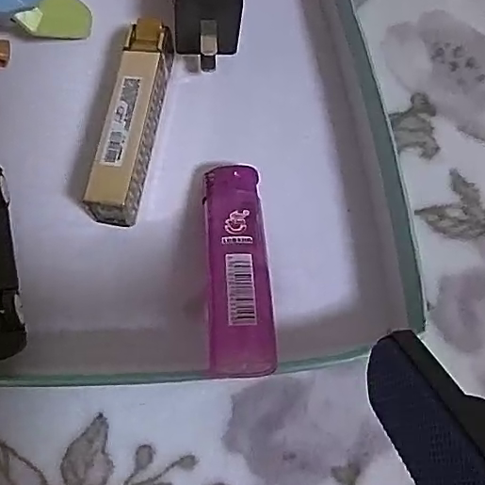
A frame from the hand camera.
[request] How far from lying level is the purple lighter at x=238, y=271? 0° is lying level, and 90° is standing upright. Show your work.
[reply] Ends: upper x=228, y=165; lower x=245, y=377
Axis, lower to upper (right, down, forward): [-0.08, -0.78, 0.62]
Up: [0.10, -0.30, -0.95]
Result: 21°
